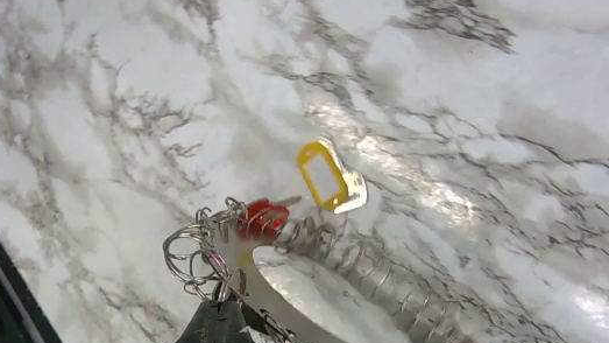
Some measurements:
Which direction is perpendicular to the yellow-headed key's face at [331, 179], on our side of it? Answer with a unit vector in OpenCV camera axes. (-0.36, -0.23, -0.90)
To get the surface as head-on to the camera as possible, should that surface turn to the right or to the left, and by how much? Turn it right by 18 deg
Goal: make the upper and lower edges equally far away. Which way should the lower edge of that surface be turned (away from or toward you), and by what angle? Turn it away from me by 13 deg
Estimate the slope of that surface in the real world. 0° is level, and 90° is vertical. 1 deg
